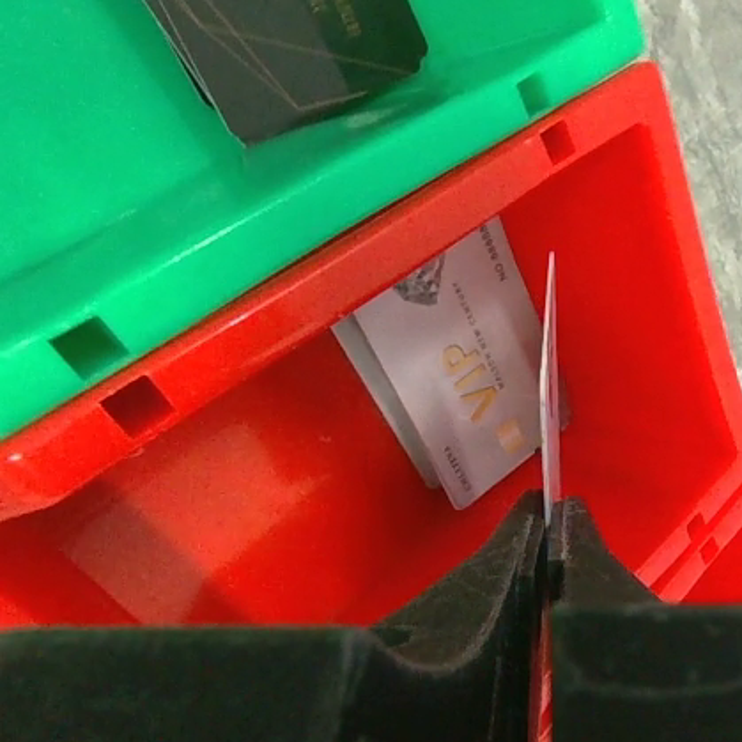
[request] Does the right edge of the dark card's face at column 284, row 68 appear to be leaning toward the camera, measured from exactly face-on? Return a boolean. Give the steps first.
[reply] Normal (right, down, forward): (0.41, 0.11, -0.91)
Result: False
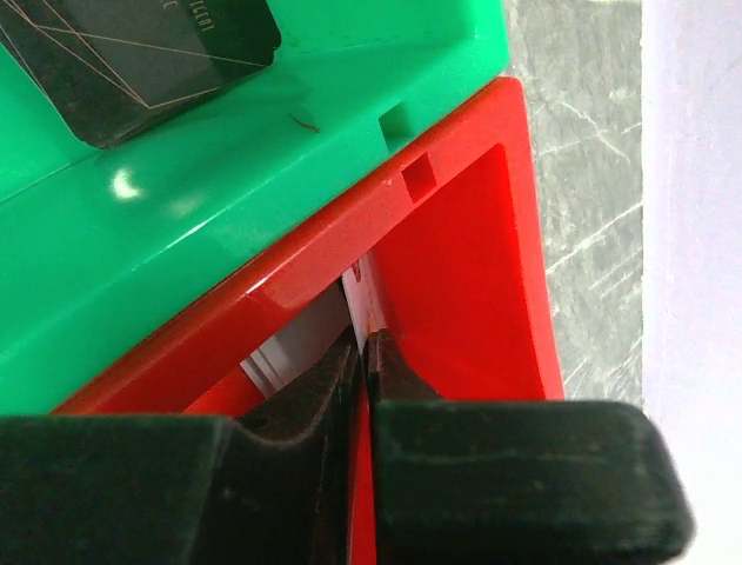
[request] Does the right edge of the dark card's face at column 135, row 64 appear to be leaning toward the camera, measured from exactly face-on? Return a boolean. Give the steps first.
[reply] Normal (right, down, forward): (0.60, 0.29, -0.75)
Result: False
